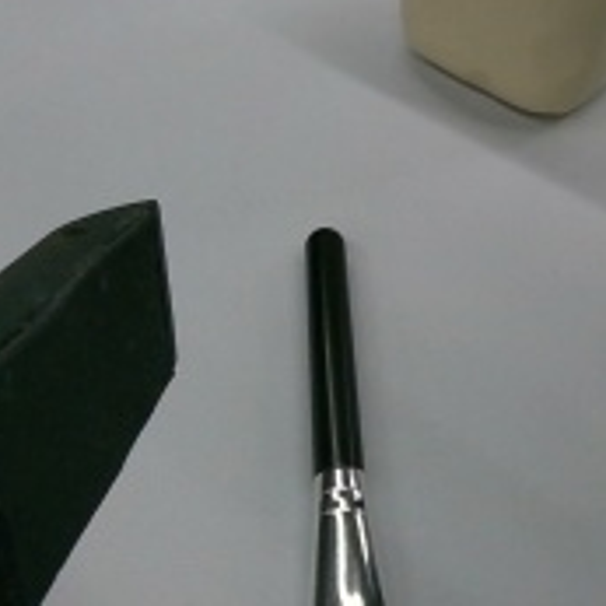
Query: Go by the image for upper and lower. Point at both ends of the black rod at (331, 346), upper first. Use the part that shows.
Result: (324, 229) and (338, 470)
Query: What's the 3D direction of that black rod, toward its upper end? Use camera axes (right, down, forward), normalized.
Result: [-0.03, -0.81, 0.59]
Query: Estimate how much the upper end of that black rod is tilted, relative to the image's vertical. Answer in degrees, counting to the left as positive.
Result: 3
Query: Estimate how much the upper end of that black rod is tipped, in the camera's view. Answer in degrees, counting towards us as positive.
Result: -34
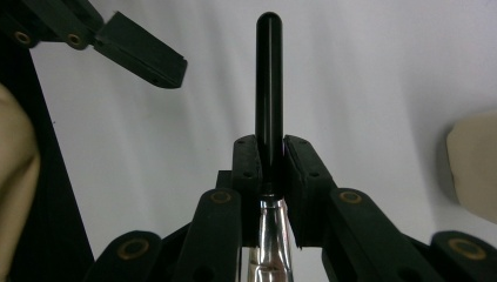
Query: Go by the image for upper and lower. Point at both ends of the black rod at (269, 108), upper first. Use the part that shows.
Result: (268, 12) and (270, 196)
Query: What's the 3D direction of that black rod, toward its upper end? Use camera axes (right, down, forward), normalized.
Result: [-0.01, -1.00, 0.01]
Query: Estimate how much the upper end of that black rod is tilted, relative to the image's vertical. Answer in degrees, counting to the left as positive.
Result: 1
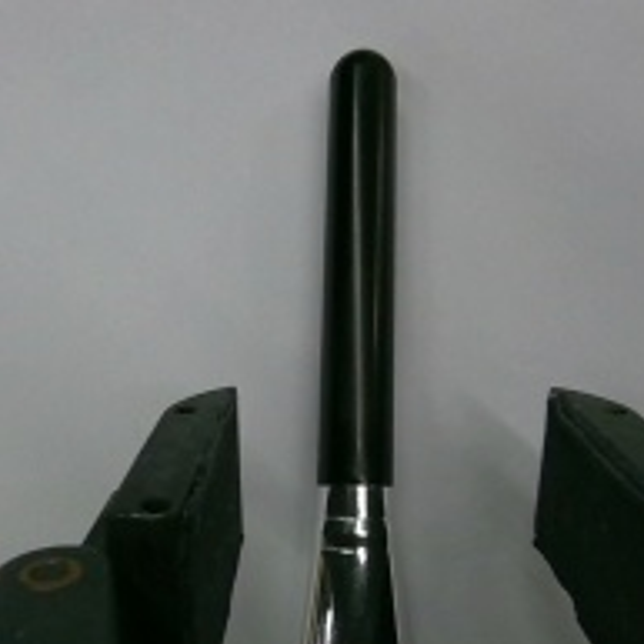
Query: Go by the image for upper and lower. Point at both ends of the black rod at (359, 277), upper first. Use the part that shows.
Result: (365, 51) and (354, 484)
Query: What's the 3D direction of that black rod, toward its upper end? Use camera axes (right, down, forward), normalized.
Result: [0.03, -0.96, 0.29]
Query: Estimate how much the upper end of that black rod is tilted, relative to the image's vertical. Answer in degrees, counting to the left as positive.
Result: -1
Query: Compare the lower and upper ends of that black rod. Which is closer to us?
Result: Lower
